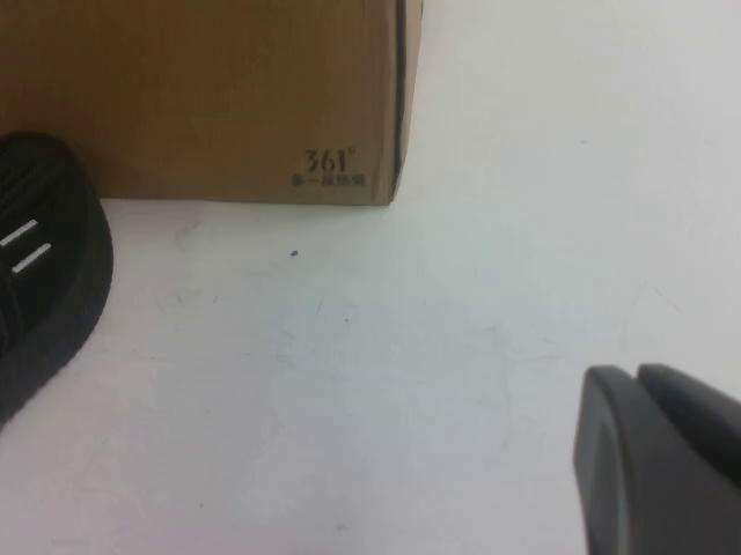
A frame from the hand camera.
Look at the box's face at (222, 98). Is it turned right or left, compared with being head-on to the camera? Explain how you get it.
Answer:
Normal (right, down, forward): (-0.07, 0.72, -0.69)
Result: left
